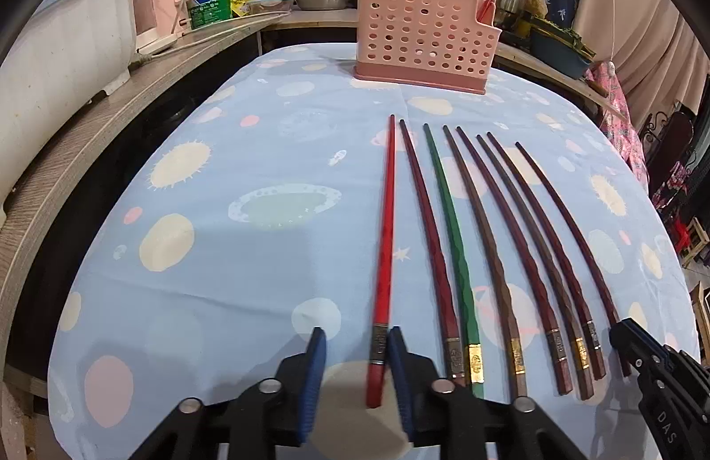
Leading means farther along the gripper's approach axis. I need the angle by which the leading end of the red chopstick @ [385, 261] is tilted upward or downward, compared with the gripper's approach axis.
44° upward
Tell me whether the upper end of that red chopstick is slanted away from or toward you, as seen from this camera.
away from me
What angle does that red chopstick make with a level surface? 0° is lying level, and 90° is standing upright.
0°
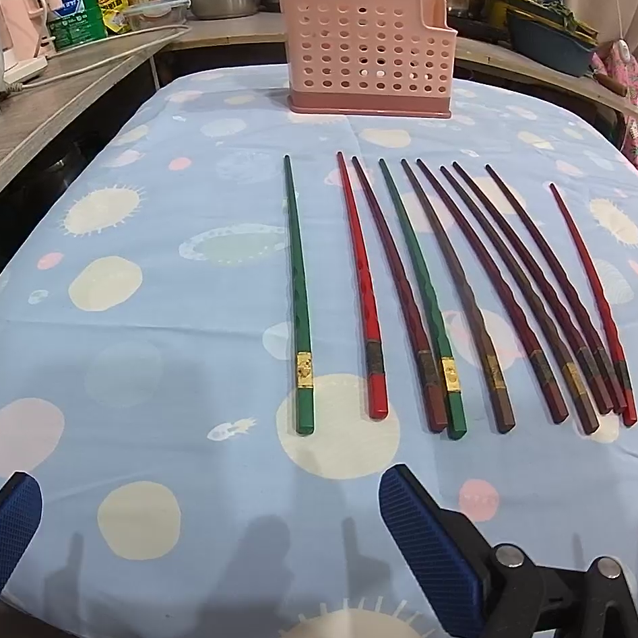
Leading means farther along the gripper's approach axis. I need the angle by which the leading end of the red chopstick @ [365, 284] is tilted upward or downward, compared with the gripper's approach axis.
39° upward
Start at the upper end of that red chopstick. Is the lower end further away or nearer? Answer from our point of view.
nearer
